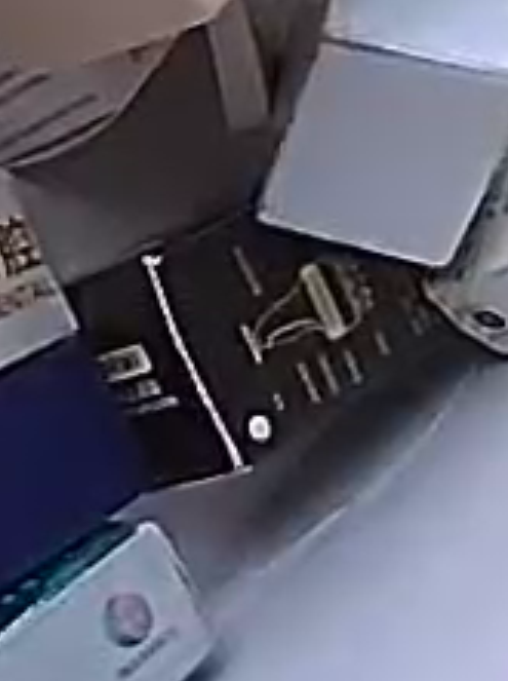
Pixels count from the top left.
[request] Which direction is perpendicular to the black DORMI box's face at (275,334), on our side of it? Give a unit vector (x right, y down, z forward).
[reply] x=0.59, y=-0.16, z=-0.79
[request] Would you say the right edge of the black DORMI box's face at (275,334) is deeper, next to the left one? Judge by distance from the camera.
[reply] yes
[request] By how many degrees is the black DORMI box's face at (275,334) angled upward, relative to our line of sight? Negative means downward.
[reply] 12
